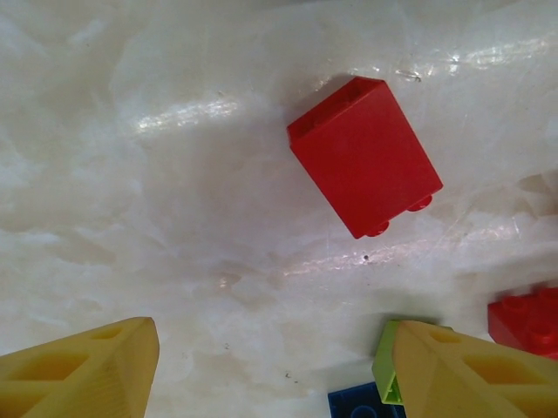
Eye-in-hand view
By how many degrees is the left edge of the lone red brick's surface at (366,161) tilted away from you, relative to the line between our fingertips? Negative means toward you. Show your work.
Normal (right, down, forward): (0.00, 0.38, -0.92)
Line between the fingertips: (1.00, 0.01, 0.01)
Result: 0
